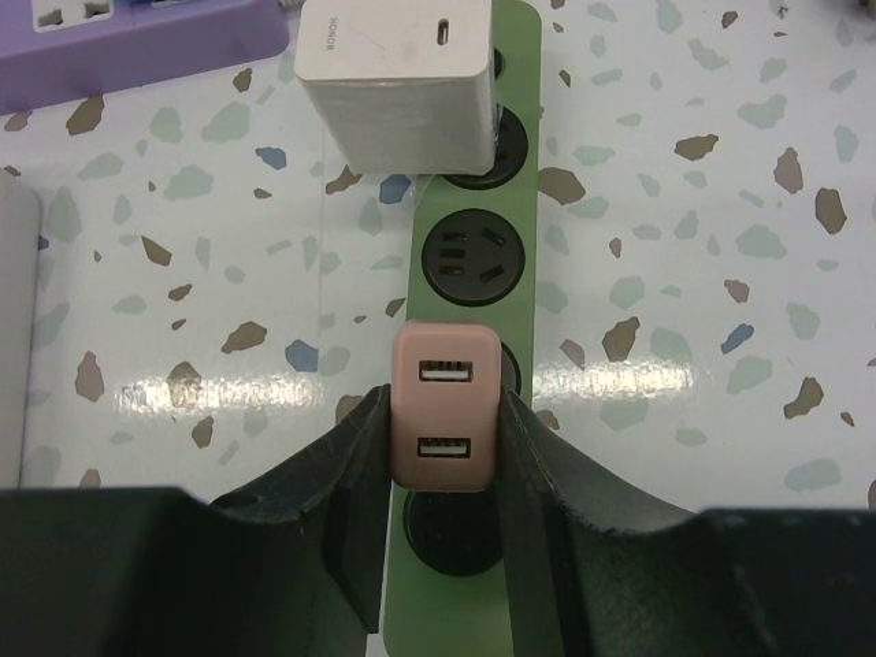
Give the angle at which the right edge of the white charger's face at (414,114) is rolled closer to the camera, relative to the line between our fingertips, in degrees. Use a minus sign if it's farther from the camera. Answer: 2
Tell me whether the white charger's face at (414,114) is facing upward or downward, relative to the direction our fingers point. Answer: down
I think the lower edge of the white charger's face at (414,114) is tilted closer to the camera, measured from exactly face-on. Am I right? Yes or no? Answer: no
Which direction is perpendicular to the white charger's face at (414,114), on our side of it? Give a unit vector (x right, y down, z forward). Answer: [-0.05, 0.97, -0.23]
